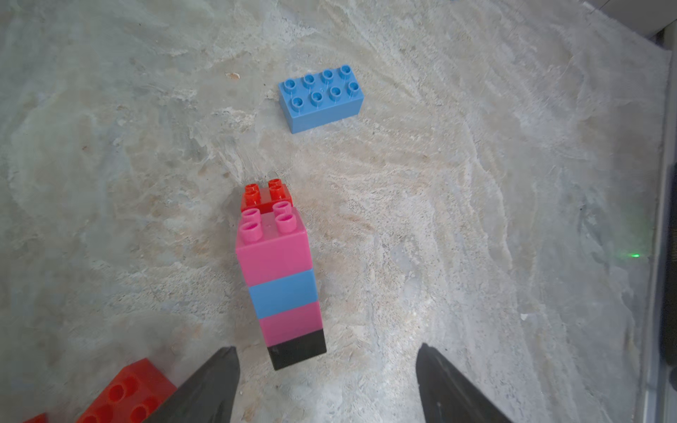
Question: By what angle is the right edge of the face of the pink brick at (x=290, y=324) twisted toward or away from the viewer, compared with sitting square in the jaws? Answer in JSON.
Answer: {"direction": "away", "degrees": 17}

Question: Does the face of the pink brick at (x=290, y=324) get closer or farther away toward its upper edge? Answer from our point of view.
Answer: closer

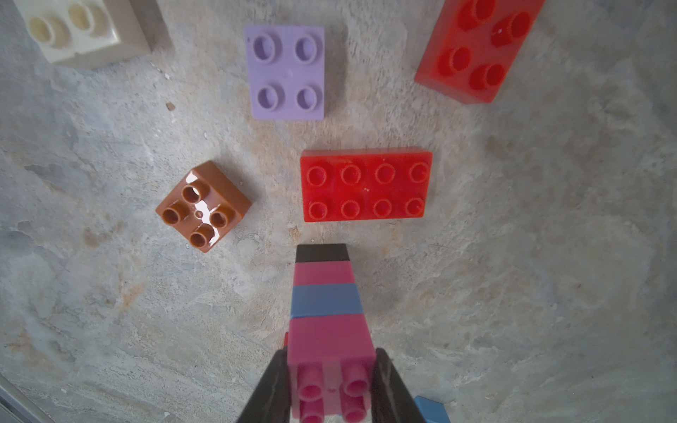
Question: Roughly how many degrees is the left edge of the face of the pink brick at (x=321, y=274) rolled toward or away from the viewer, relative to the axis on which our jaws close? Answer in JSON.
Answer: {"direction": "none", "degrees": 0}

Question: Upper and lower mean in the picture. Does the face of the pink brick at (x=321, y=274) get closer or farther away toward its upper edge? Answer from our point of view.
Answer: farther away

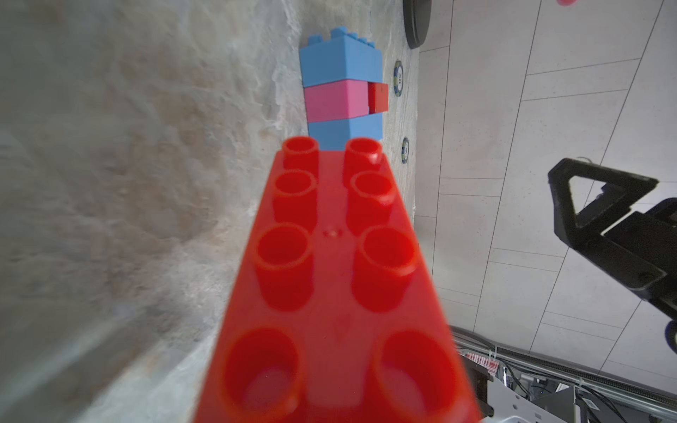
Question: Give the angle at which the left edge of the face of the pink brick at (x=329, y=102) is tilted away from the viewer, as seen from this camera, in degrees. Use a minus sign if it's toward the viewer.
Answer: 20

